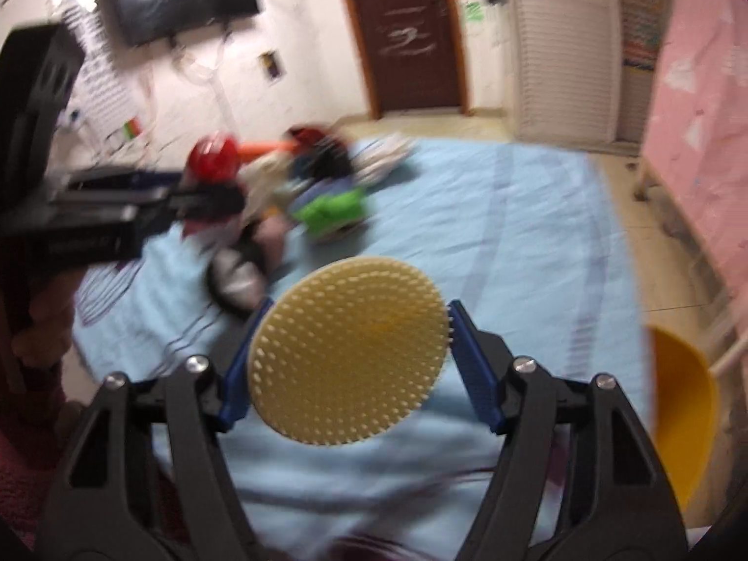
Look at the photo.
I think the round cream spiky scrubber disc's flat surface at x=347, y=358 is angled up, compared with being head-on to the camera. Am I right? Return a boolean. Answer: false
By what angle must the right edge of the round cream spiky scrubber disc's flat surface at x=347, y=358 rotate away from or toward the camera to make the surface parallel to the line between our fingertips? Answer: turn it toward the camera by 22°
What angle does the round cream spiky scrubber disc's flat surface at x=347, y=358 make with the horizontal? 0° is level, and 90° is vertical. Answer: 57°
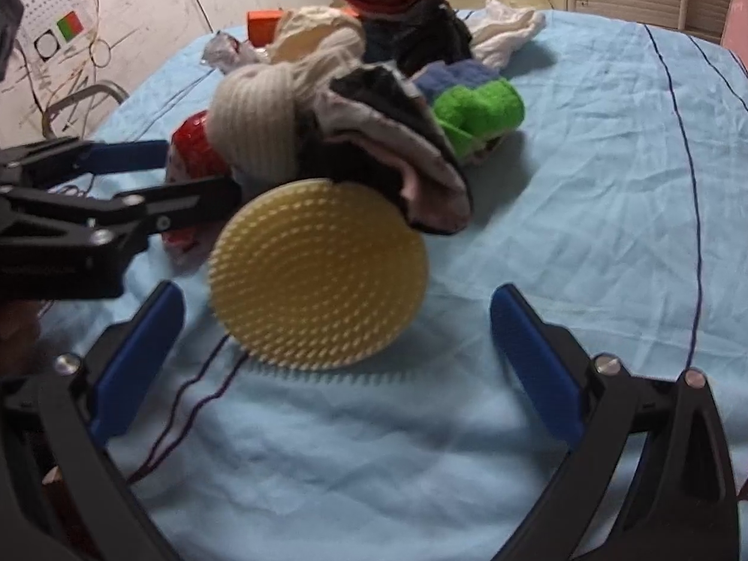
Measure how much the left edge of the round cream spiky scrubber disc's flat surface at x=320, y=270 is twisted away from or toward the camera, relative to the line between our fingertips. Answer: away by 6°
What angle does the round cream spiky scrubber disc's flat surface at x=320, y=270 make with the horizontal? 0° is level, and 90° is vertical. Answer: 46°
